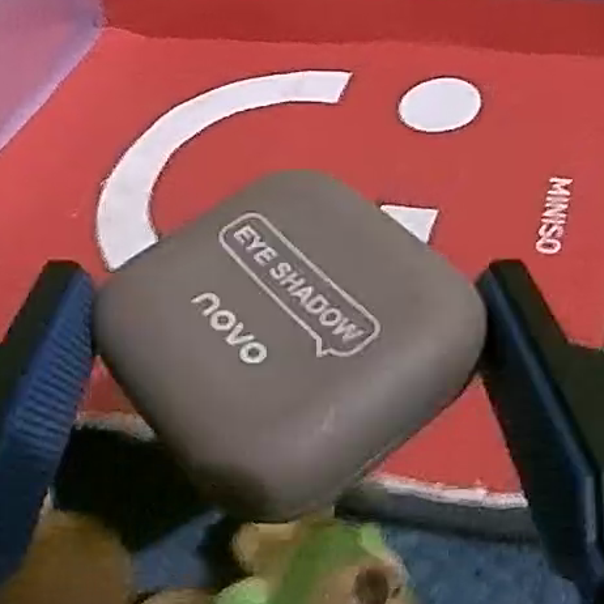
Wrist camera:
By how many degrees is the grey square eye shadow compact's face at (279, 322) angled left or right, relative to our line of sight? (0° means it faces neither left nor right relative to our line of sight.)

left by 11 degrees

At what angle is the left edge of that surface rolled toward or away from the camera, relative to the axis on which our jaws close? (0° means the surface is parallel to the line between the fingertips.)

away by 9 degrees

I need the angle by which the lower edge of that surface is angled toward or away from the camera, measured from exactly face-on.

toward by 32 degrees

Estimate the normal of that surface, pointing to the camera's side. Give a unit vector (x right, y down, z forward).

(-0.14, -0.55, -0.82)

